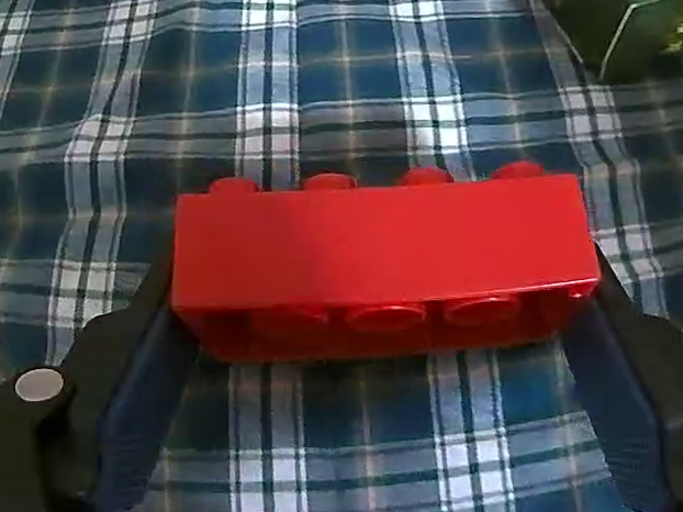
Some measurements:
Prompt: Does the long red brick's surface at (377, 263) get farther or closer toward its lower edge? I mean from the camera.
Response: closer

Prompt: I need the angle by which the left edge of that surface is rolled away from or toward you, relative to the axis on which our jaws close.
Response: 0°

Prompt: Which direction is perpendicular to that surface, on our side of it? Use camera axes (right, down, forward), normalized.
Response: (-0.03, -0.38, -0.92)

